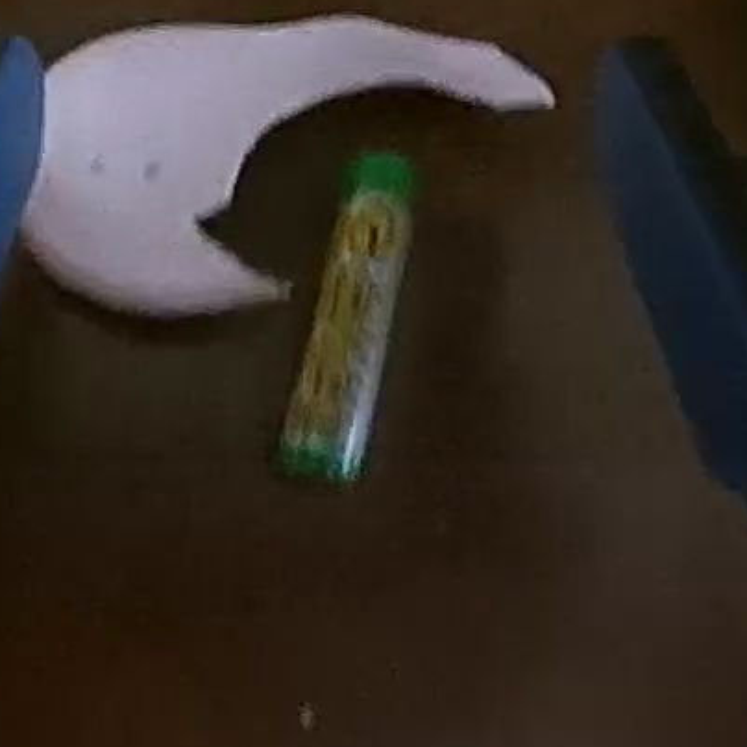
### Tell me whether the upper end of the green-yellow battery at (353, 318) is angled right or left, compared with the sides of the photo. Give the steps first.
Ends: upper (387, 151); lower (315, 483)
Result: right

